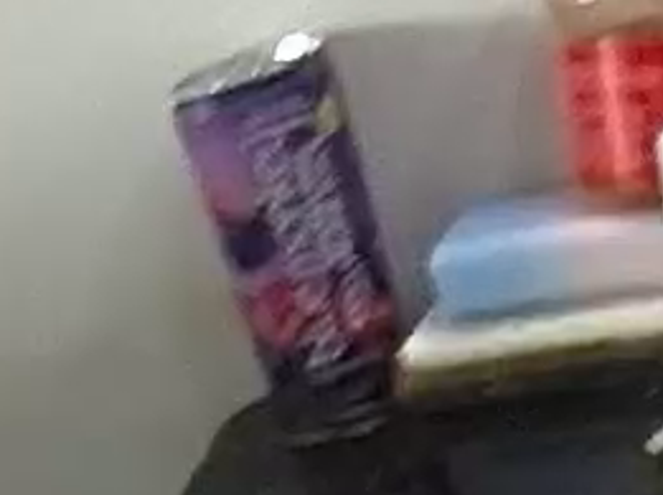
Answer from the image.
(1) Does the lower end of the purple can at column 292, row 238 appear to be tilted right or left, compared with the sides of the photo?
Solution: Right
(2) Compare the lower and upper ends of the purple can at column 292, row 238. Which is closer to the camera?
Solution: Upper
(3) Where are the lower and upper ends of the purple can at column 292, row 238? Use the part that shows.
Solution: column 359, row 423 and column 227, row 56
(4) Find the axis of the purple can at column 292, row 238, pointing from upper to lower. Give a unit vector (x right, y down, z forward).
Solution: (0.32, 0.90, 0.31)
